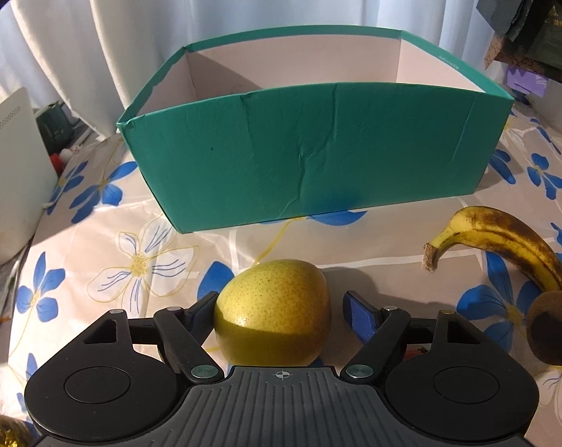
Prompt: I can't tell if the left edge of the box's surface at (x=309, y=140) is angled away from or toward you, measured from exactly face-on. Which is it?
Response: toward

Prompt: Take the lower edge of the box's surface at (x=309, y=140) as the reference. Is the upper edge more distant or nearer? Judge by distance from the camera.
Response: nearer

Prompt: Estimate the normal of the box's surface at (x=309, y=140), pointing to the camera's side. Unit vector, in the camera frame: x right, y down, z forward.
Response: x=0.11, y=0.78, z=-0.62

